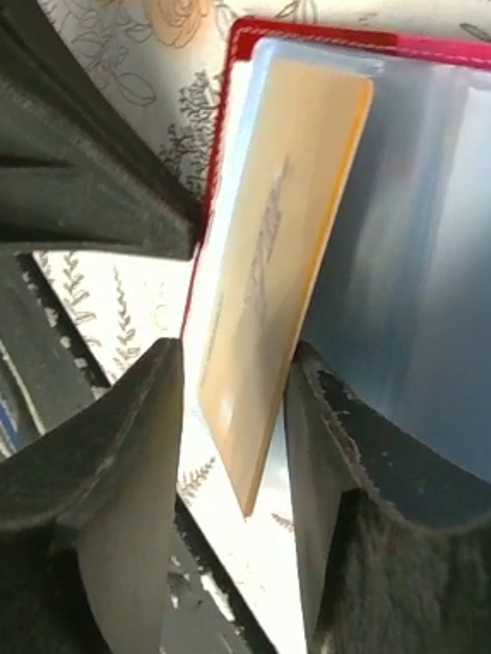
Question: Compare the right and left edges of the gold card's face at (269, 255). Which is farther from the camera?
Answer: left

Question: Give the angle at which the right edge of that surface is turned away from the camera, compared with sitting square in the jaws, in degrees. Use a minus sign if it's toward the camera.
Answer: -67

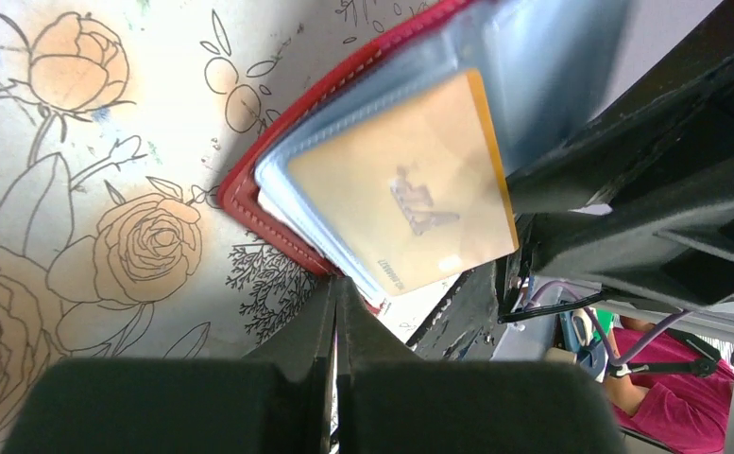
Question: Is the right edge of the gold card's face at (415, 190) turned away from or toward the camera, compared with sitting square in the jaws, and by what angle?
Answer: 6° away

